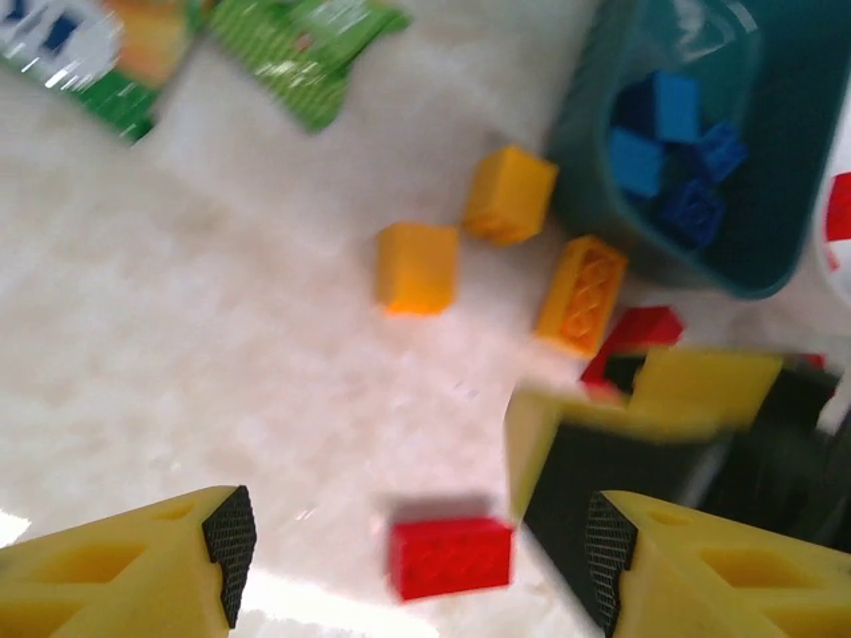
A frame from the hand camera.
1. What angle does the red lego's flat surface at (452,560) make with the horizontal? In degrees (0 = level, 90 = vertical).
2 degrees
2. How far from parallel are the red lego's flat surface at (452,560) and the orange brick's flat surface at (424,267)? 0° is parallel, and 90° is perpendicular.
2 degrees
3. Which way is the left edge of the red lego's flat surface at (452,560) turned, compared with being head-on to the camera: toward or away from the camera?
toward
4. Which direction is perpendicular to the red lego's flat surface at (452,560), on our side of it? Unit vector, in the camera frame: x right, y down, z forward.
x=0.42, y=-0.01, z=-0.91
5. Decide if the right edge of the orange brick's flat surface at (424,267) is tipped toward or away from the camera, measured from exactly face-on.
away
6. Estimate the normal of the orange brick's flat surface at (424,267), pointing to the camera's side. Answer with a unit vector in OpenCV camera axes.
x=0.40, y=-0.02, z=-0.92
